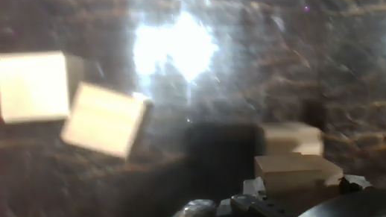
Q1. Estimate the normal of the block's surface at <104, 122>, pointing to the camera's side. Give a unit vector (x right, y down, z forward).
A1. (0.00, 0.07, -1.00)

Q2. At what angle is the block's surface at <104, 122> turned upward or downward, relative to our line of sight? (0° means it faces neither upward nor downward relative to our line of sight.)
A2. Downward by 6°.

